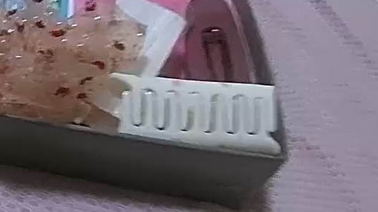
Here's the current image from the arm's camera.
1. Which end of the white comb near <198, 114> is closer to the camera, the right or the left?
Left.
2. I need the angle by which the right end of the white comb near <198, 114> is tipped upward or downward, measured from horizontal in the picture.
7° down.
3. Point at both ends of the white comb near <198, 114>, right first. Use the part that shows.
<283, 125> and <111, 103>
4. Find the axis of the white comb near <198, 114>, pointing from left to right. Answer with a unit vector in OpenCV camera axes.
x=0.96, y=0.11, z=0.24
